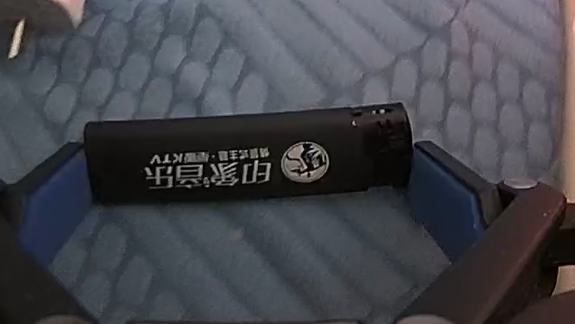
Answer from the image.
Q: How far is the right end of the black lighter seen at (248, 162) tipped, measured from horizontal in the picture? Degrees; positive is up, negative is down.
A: 4
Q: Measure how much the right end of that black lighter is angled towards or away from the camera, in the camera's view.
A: 0 degrees
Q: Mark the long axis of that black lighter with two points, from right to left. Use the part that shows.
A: (414, 146) and (81, 171)
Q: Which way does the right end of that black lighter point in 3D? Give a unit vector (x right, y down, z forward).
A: [0.99, -0.08, 0.06]
